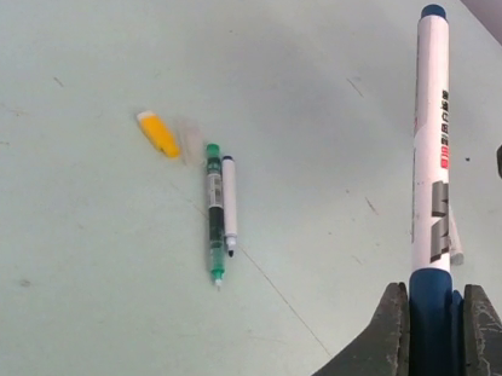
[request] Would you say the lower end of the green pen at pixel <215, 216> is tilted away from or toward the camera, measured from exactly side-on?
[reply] toward
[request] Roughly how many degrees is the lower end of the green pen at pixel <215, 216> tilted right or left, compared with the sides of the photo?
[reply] right by 2°
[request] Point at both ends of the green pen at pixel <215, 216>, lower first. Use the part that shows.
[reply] <218, 288> and <213, 144>
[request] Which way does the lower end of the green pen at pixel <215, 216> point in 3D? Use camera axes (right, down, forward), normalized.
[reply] (0.04, 0.83, -0.56)
